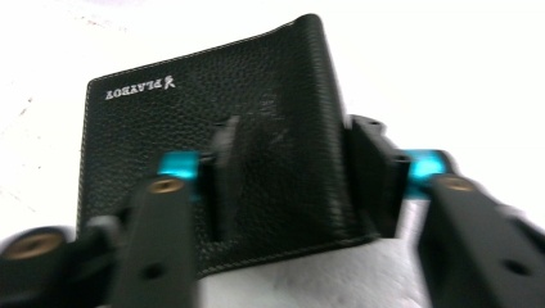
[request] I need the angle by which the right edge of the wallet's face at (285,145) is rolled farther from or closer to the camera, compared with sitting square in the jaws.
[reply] Closer by 10°.
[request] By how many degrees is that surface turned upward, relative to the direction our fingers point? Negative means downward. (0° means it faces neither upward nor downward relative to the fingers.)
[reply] 37
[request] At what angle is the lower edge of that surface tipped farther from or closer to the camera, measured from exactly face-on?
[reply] Closer by 21°.
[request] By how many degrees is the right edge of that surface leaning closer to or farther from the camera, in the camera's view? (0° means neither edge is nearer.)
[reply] Closer by 8°.
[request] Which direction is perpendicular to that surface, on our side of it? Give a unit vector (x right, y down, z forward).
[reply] x=-0.17, y=-0.32, z=-0.93
